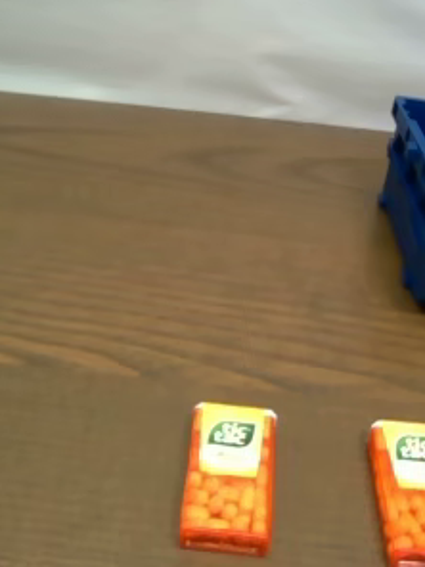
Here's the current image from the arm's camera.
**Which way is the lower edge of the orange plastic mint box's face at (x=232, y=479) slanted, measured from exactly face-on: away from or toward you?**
toward me

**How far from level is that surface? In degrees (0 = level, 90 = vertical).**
4°

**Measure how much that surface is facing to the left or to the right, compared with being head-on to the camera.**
to the right by 7°

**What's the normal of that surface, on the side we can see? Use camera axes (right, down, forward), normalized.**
[0.08, -0.73, -0.68]

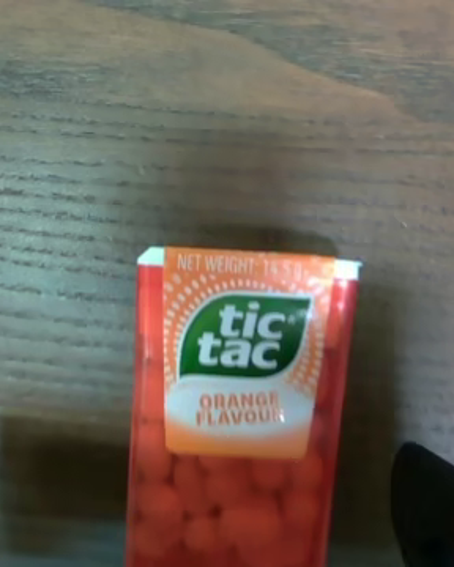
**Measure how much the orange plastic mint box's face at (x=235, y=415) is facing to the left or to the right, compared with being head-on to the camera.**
to the right by 5°

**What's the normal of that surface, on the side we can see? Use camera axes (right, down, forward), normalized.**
[0.07, 0.09, -0.99]

